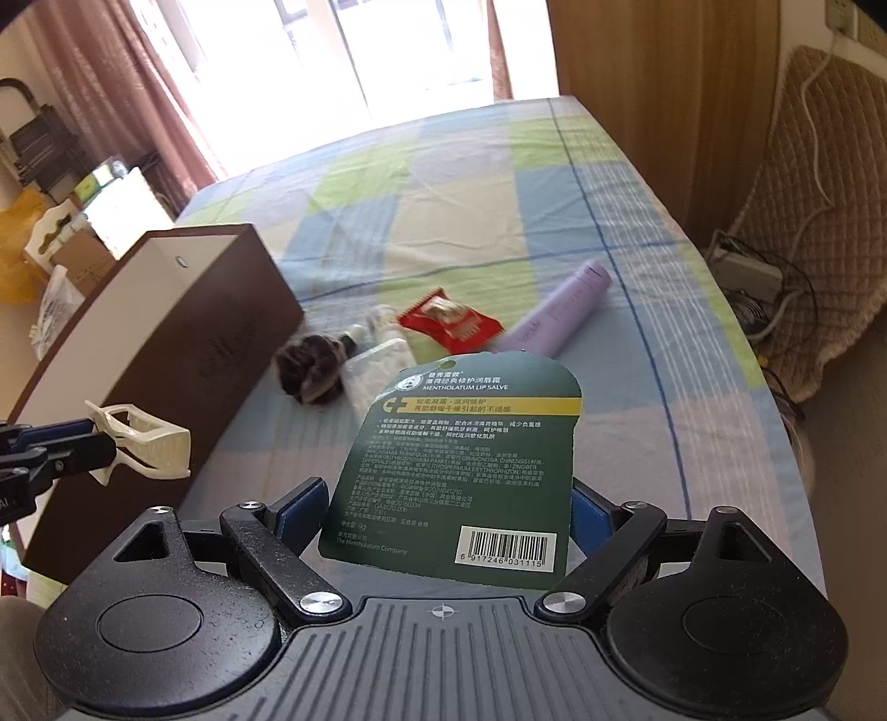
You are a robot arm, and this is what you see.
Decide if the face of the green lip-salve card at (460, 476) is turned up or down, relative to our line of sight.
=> up
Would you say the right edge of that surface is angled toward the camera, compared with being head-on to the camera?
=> yes
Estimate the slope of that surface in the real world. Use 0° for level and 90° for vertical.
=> 8°
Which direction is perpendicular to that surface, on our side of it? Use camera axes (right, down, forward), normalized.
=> x=-0.20, y=-0.69, z=-0.70
